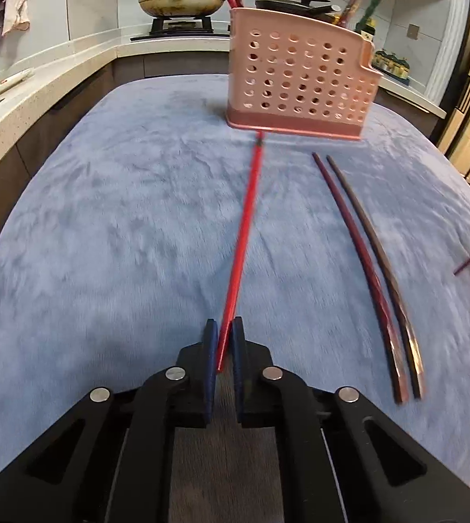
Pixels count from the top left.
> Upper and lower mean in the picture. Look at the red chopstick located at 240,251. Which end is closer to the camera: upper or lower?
Lower
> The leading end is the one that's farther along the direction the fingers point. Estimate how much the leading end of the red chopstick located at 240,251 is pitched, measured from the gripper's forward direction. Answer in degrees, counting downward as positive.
-41
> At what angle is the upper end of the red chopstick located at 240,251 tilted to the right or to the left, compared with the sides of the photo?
11 degrees right
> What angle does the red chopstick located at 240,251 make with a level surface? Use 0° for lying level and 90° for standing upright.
0 degrees
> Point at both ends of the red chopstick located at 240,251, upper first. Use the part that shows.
261,131 and 217,371
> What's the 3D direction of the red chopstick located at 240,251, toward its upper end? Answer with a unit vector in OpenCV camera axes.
[0.16, -0.82, 0.55]
